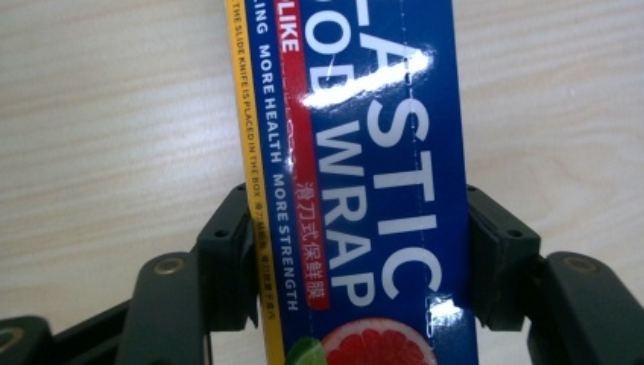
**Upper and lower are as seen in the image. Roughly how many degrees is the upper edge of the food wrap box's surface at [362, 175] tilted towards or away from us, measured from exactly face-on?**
3° towards

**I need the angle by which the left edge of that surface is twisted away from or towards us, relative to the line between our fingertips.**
2° towards

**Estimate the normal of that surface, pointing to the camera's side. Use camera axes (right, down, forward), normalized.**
x=0.04, y=0.06, z=-1.00

